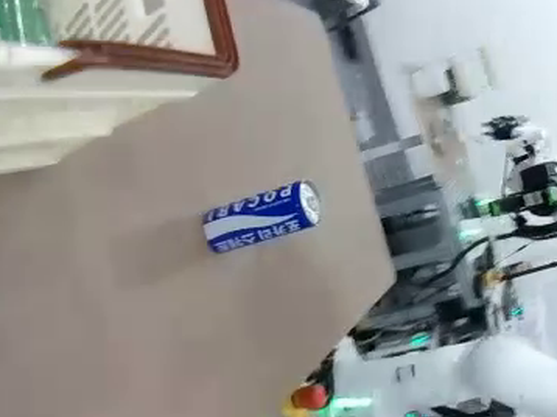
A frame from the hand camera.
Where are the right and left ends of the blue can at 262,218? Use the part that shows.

319,201 and 205,235

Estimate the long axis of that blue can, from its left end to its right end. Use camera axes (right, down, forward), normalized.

(0.85, -0.25, -0.47)

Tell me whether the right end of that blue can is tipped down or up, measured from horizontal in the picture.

up

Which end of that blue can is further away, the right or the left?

left

